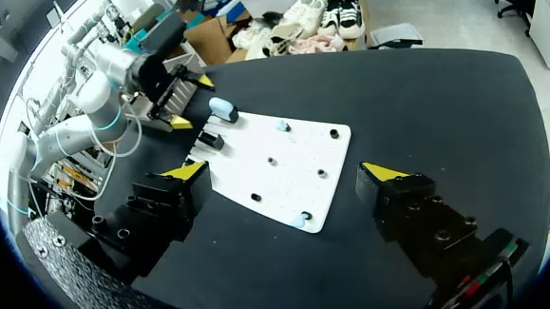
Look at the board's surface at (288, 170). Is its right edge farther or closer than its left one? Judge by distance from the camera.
closer

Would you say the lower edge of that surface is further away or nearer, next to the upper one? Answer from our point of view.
nearer

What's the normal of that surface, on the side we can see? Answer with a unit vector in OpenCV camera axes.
[-0.42, -0.40, -0.81]

